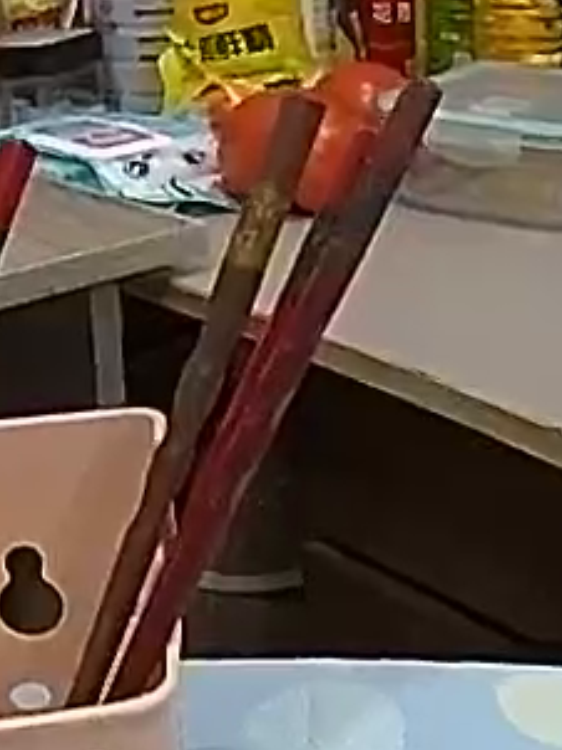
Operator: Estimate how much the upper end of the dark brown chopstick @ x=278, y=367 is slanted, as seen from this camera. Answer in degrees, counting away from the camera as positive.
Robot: -4
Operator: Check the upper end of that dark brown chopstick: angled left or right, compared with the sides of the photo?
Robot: Right
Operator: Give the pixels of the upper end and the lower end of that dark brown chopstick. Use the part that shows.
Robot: x=422, y=79 and x=133, y=658
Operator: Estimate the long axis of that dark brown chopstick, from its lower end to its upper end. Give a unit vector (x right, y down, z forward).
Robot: [0.45, -0.89, -0.08]
